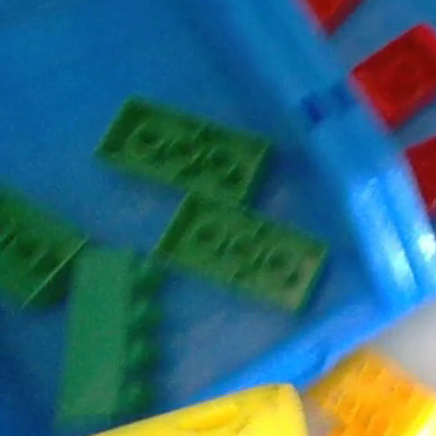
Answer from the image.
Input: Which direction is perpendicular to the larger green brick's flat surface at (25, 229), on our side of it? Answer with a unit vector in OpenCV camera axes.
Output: (-0.22, -0.19, -0.96)
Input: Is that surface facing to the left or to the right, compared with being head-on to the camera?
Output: Left.
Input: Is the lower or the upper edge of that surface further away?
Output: Upper.
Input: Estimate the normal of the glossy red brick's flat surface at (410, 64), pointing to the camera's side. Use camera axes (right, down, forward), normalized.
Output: (-0.15, -0.19, -0.97)
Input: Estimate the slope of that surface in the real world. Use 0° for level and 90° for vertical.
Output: 5 deg.
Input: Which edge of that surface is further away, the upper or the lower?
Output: Upper.
